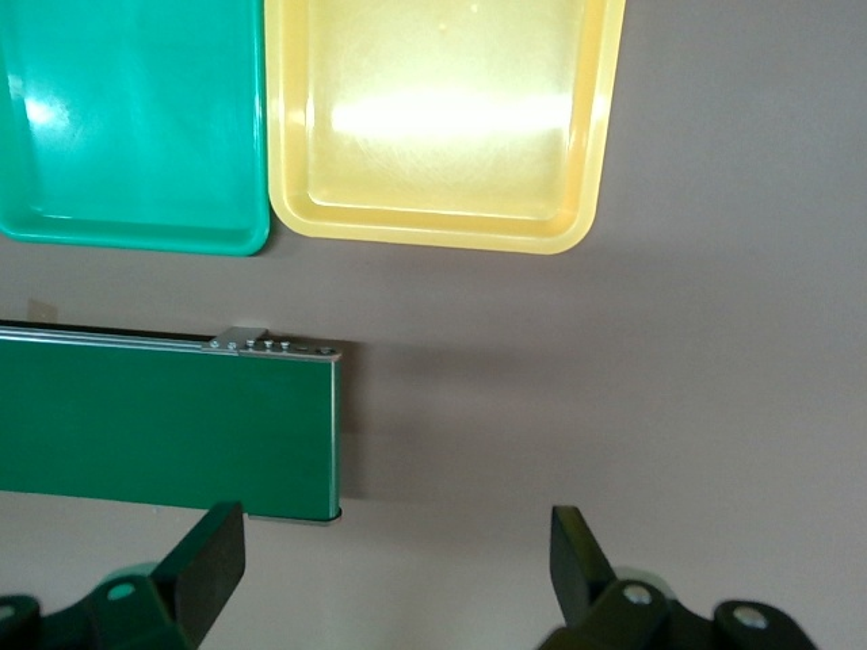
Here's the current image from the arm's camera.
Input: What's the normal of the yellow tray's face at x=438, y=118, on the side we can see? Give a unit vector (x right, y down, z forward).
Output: (-0.08, 0.28, -0.96)
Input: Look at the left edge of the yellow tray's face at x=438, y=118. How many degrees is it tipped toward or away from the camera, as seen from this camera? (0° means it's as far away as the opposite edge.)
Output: away by 4°
